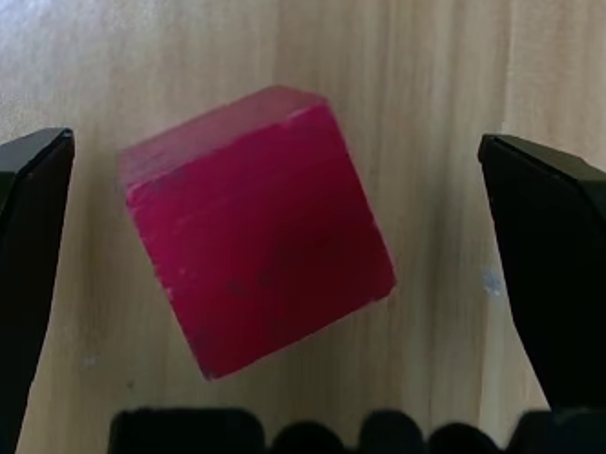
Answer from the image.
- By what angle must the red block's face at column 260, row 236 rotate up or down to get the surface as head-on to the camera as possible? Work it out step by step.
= Normal (right, down, forward): (0.26, 0.26, -0.93)
Result: Turn it 16 degrees up
